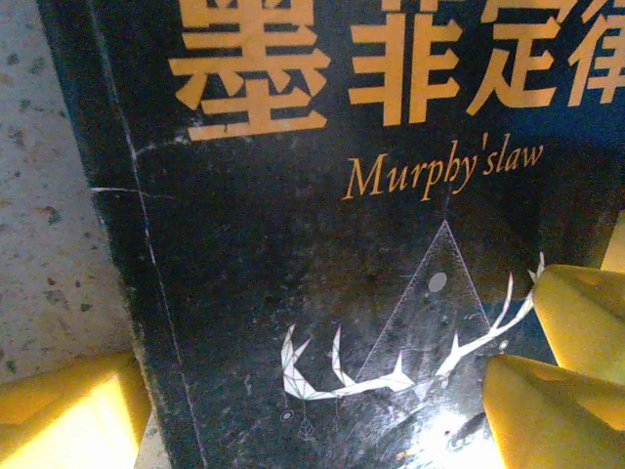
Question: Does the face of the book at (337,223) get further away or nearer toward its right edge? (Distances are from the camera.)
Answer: Further away.

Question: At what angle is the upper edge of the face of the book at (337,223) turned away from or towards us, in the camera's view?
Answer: Towards us by 22°.

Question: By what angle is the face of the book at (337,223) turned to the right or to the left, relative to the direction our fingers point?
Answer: To the right by 24°.

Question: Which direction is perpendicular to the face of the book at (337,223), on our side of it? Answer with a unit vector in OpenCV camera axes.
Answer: [0.39, 0.37, -0.85]

